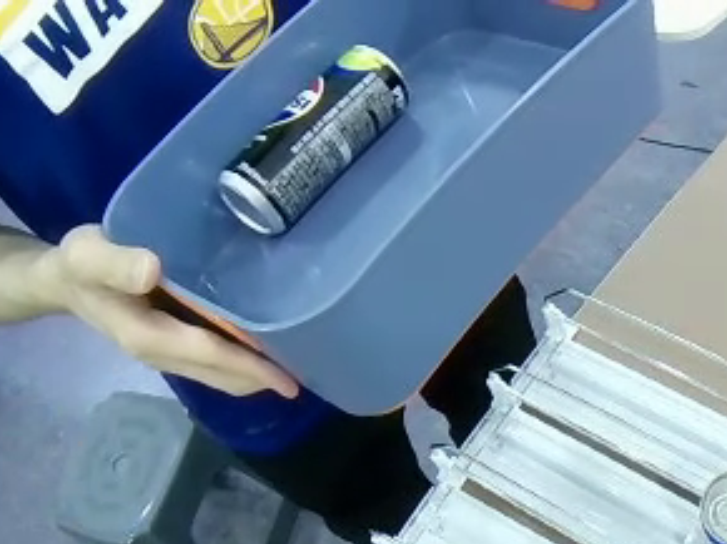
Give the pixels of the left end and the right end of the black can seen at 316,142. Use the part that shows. 240,220 and 396,67
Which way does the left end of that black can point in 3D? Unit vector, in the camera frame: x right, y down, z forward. x=-0.64, y=0.72, z=-0.28
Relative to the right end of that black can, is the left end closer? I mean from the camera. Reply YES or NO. YES
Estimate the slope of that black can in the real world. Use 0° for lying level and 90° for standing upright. 1 degree.
